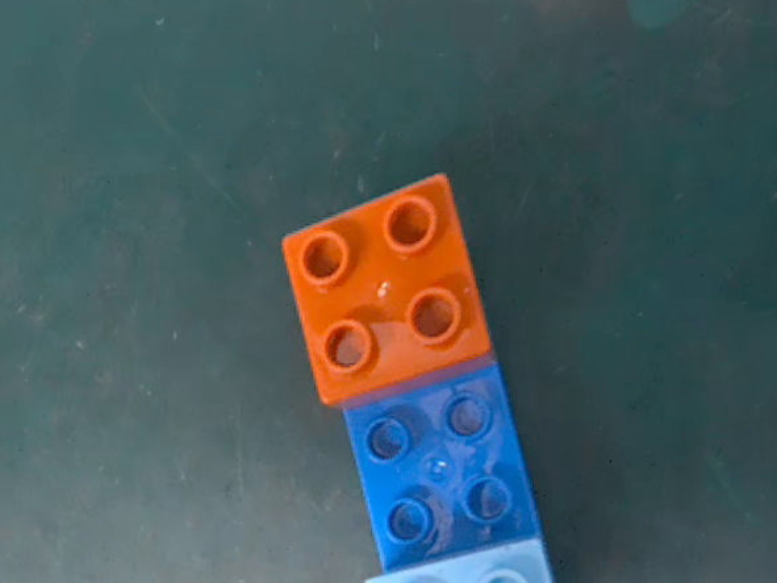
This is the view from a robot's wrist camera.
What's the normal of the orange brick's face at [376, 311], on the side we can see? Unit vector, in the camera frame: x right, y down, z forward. [-0.10, -0.19, -0.98]
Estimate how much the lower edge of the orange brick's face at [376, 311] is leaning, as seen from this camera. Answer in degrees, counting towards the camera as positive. 10
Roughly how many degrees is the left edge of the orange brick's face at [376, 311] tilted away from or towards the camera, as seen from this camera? 7 deg away from the camera
